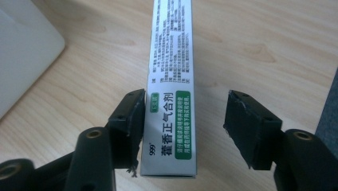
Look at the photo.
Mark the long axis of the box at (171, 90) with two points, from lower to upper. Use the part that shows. (171, 177) and (172, 0)
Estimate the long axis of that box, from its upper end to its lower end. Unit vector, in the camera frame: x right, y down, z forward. (-0.01, 0.93, -0.36)
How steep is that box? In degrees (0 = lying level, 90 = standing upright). 0°.
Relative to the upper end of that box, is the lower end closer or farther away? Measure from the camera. Closer.
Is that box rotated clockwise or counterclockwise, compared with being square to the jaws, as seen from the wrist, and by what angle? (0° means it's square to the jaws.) 1° clockwise.
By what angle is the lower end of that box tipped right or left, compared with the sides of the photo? 1° left.
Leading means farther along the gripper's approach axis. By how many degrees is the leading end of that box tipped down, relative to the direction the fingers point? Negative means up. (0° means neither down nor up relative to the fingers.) -51
